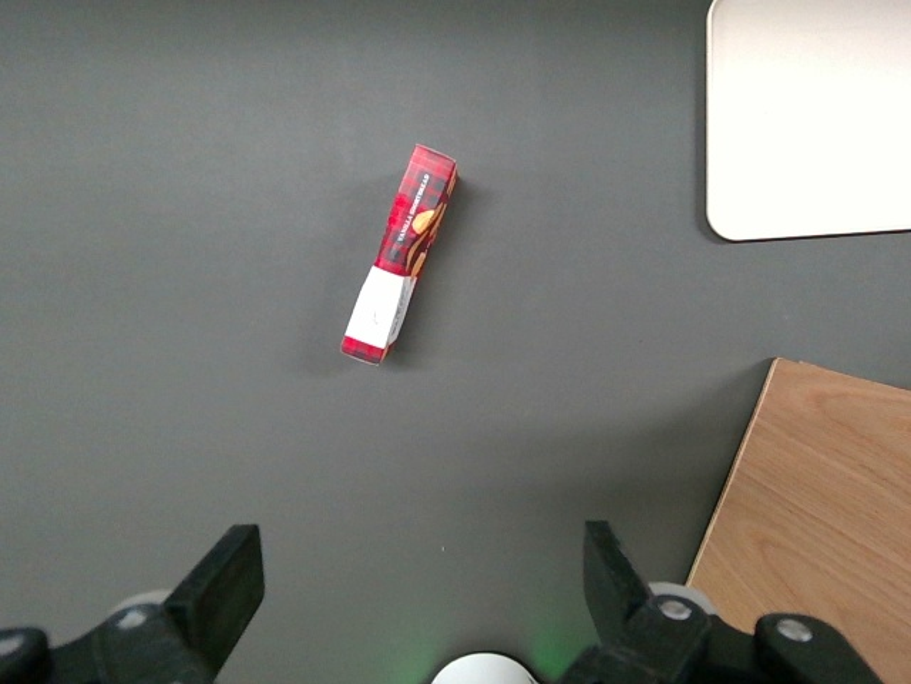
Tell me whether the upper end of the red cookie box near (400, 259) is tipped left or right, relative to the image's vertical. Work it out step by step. Ends: upper (441, 153); lower (362, 360)
Result: right
